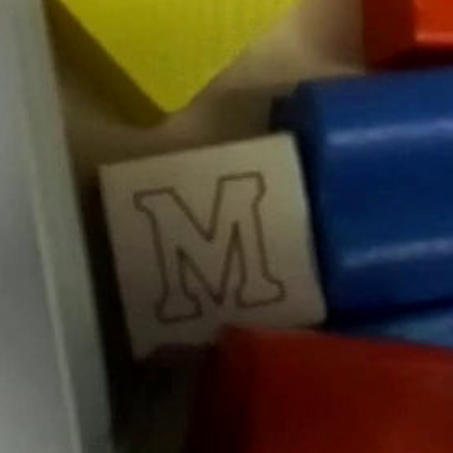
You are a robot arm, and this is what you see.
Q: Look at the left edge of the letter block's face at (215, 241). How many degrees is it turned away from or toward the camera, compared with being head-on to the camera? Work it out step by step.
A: Normal (right, down, forward): x=0.12, y=0.00, z=-0.99
Result: Toward the camera by 6°
